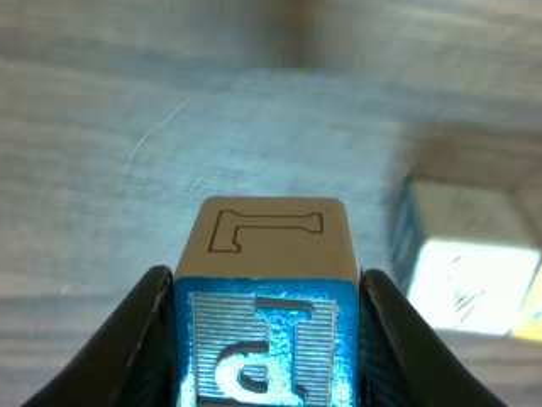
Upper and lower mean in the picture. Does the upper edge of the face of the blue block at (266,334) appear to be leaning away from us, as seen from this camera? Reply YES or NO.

NO

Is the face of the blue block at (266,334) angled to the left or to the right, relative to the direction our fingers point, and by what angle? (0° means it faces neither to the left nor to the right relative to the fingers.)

To the left by 3 degrees.

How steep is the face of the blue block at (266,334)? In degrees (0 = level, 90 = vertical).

19 degrees.

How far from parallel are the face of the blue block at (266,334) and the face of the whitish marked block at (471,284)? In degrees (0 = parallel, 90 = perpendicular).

16 degrees.

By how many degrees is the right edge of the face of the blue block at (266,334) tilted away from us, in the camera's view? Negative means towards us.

-4

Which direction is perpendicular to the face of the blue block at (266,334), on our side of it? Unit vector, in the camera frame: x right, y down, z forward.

(-0.05, 0.28, -0.96)

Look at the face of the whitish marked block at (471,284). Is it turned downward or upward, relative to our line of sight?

Downward.

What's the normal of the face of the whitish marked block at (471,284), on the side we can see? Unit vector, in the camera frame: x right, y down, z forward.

(-0.06, 0.53, -0.84)

